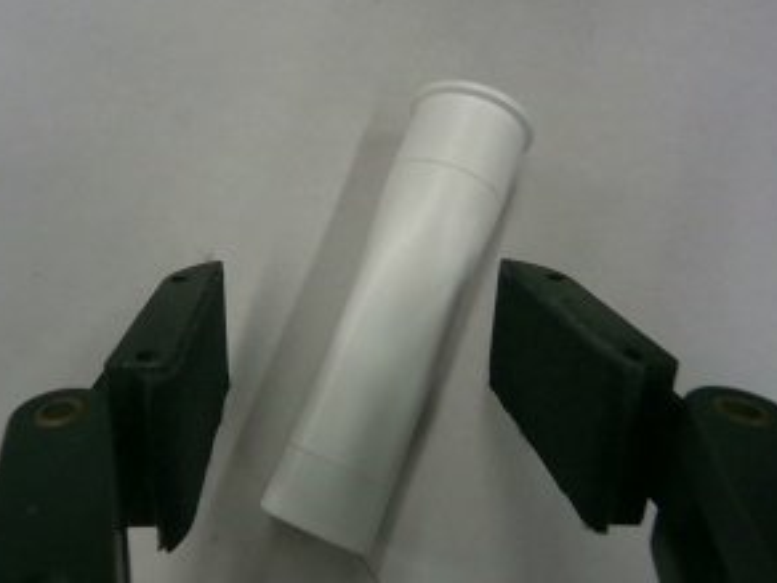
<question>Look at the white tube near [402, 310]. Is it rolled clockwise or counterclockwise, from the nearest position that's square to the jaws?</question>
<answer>Clockwise</answer>
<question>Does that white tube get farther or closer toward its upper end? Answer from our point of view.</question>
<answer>Farther</answer>
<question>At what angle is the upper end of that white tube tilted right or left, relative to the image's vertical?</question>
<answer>21° right</answer>
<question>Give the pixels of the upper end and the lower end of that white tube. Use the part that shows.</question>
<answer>[487, 88] and [315, 535]</answer>
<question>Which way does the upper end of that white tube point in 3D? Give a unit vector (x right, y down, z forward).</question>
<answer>[0.36, -0.90, 0.24]</answer>
